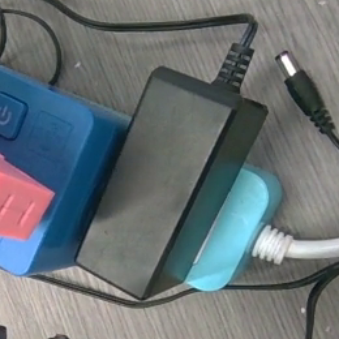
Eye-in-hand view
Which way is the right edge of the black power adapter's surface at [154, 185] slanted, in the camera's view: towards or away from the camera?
towards the camera
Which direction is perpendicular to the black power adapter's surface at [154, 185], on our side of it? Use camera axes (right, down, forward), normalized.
x=-0.32, y=-0.03, z=-0.95
